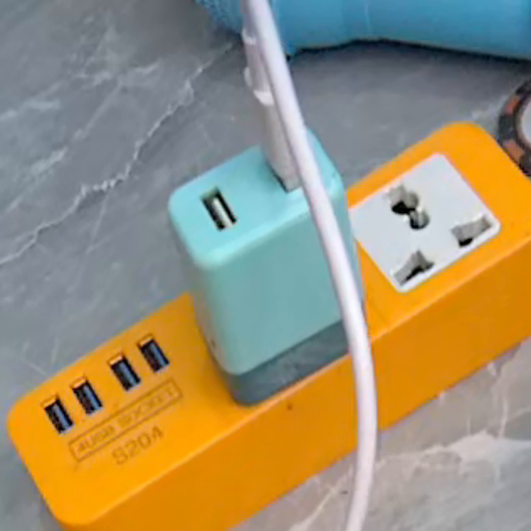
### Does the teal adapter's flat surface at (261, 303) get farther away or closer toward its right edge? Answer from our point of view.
Farther away

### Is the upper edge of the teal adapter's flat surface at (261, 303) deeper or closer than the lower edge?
Closer

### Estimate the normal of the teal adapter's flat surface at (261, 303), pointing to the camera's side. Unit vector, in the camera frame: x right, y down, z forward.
[0.37, 0.56, -0.74]

